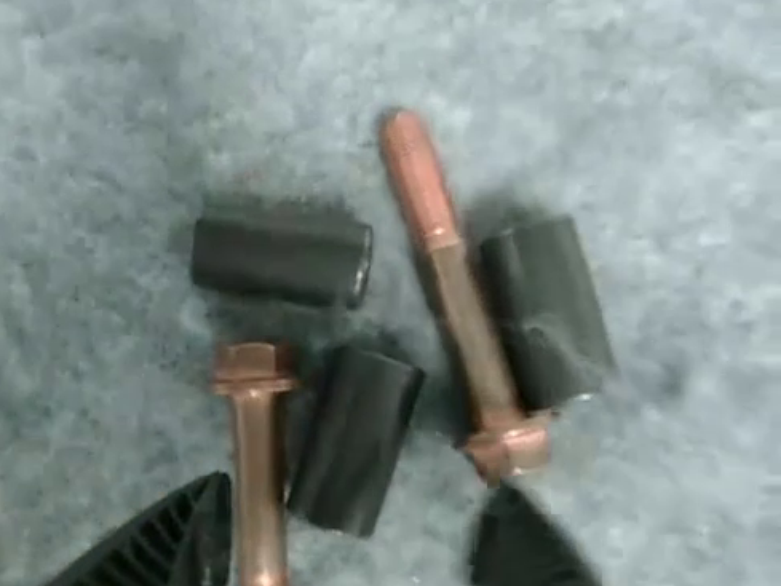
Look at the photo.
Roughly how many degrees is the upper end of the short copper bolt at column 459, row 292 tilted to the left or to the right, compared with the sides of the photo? to the left by 19°
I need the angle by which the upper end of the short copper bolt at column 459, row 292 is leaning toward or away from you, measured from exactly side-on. away from me by 16°
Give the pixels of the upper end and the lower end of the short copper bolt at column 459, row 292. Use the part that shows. column 396, row 112 and column 522, row 472
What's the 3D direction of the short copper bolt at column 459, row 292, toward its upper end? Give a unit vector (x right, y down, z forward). (-0.30, -0.91, 0.28)
